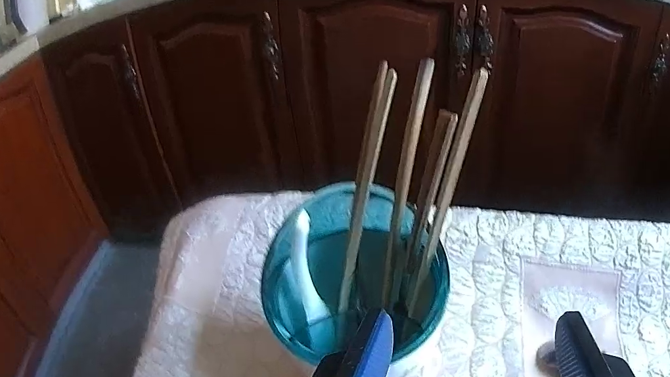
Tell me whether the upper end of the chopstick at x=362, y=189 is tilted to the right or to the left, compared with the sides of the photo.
Right
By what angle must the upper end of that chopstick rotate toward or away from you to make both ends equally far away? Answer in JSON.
{"turn": "away", "degrees": 12}
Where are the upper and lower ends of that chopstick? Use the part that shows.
x=390, y=62 and x=342, y=318
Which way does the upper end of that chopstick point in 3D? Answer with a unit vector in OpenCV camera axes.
x=0.17, y=-0.97, z=-0.20
